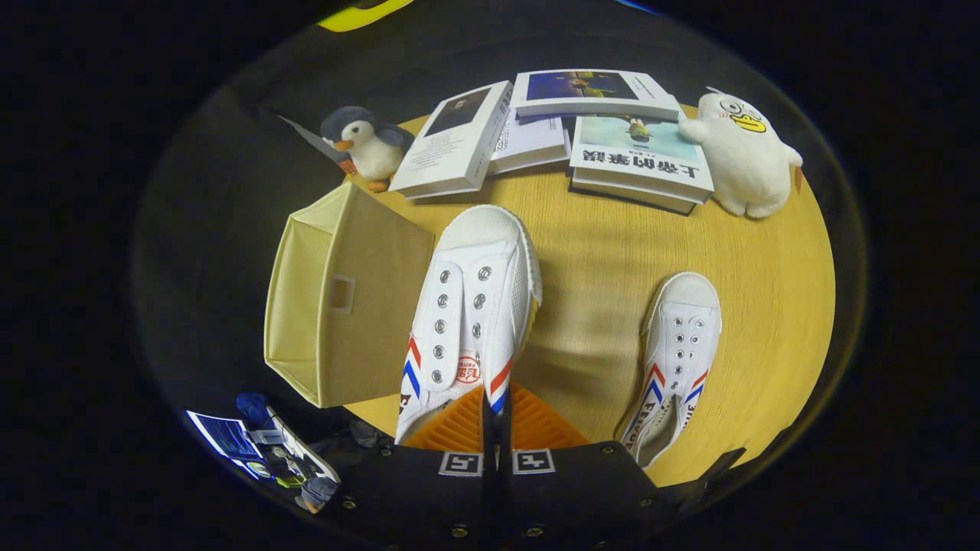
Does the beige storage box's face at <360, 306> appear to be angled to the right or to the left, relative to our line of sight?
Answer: right
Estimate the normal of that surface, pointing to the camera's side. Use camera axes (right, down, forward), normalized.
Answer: x=0.94, y=0.01, z=-0.35
